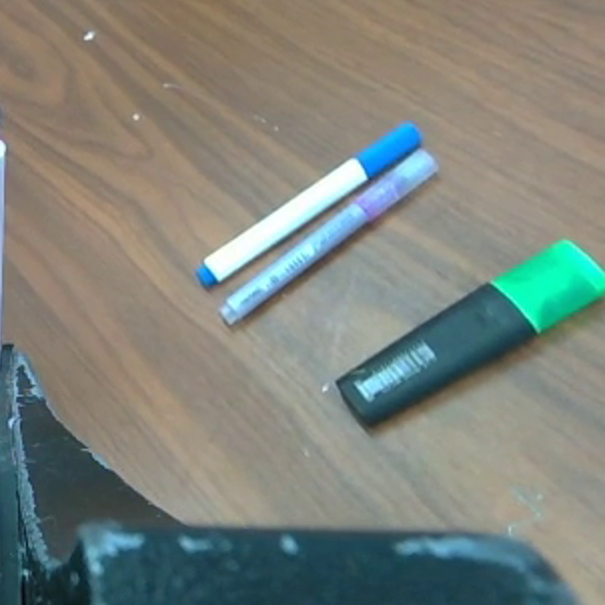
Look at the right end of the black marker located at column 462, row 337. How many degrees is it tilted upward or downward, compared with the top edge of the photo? up by 31°
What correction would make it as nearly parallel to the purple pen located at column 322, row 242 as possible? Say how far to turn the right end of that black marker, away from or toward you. turn it away from me by 5°
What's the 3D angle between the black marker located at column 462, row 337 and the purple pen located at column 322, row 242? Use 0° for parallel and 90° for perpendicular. 6°
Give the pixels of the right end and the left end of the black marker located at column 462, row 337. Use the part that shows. column 592, row 259 and column 349, row 407
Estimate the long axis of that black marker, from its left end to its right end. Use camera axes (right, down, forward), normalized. x=0.82, y=-0.57, z=0.06
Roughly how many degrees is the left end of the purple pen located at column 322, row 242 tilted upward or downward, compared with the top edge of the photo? down by 37°
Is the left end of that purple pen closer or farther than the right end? closer
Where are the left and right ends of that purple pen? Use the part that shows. column 222, row 318 and column 433, row 158
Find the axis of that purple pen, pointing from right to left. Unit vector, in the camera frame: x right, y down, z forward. x=-0.77, y=0.62, z=-0.15
